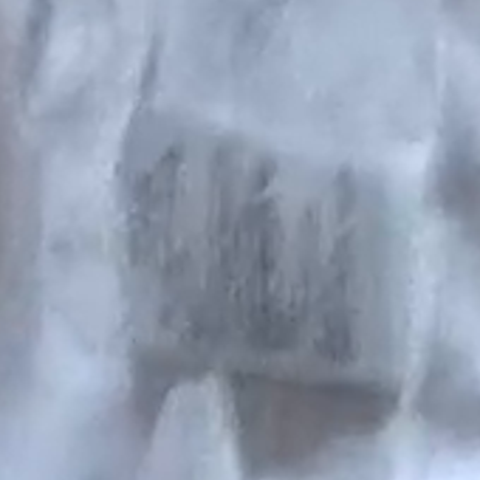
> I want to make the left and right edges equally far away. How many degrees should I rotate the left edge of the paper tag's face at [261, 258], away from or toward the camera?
Turn it away from the camera by 33°
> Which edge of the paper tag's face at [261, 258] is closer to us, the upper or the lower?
Lower
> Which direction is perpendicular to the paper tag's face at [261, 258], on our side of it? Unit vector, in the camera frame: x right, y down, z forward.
[0.52, -0.27, -0.81]
